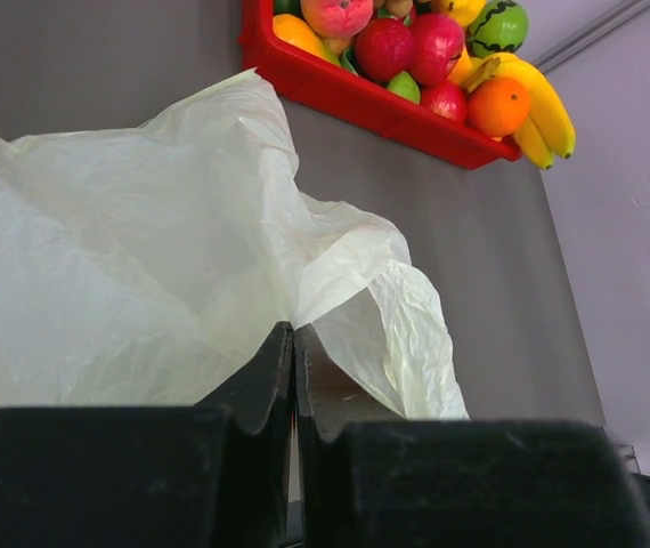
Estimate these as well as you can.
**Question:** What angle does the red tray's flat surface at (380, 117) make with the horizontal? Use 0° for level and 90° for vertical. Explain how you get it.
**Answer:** Normal (right, down, forward): x=-0.02, y=0.98, z=-0.18
Up: x=0.60, y=-0.27, z=-0.76
Result: 82 degrees

